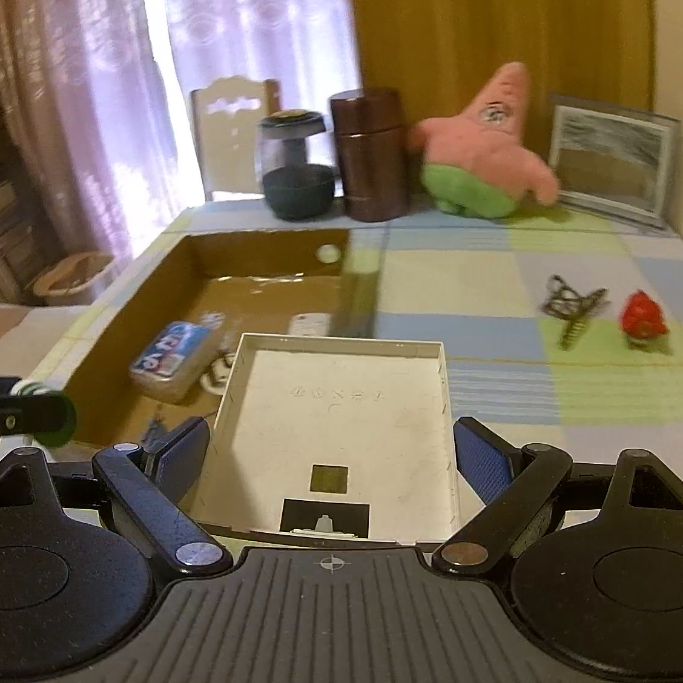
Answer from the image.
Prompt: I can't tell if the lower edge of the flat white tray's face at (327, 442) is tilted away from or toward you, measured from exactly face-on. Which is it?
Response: Toward

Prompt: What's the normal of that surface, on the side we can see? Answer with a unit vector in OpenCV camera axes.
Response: (0.02, -0.71, -0.70)

